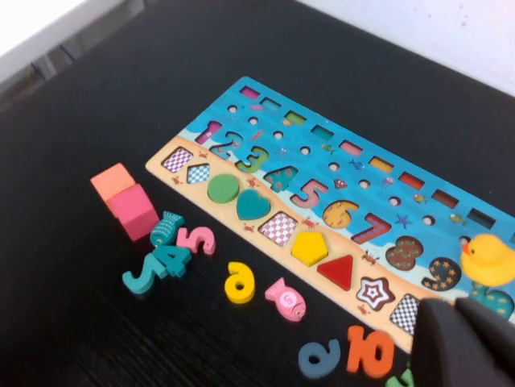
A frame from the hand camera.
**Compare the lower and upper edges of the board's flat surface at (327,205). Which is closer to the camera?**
lower

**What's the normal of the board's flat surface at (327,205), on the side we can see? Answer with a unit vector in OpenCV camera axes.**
x=-0.06, y=-0.56, z=-0.83

